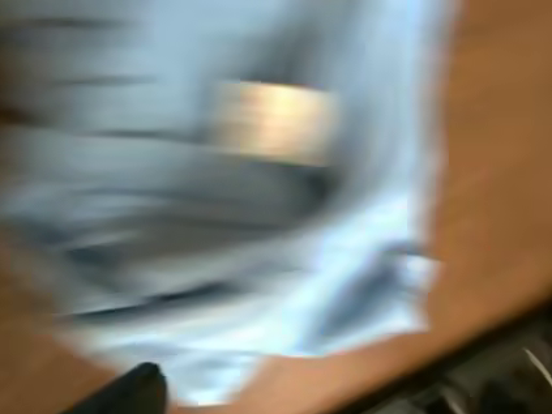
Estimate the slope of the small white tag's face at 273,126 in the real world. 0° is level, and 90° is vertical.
5 deg.
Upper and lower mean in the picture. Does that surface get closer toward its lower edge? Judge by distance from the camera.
No.
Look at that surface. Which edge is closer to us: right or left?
The left edge.
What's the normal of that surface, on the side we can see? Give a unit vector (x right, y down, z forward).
x=0.27, y=0.46, z=-0.85
